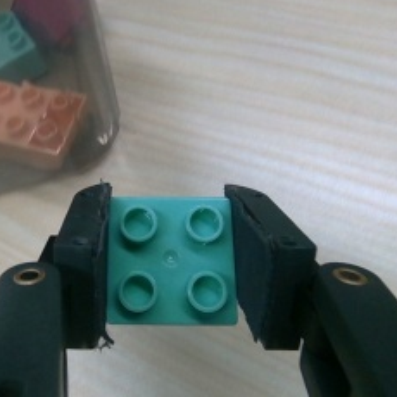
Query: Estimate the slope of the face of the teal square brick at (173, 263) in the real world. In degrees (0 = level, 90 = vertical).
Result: 11 degrees
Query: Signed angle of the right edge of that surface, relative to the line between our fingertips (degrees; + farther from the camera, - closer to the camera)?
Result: -1
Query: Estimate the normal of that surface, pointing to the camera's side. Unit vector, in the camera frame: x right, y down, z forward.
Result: x=0.15, y=-0.27, z=-0.95
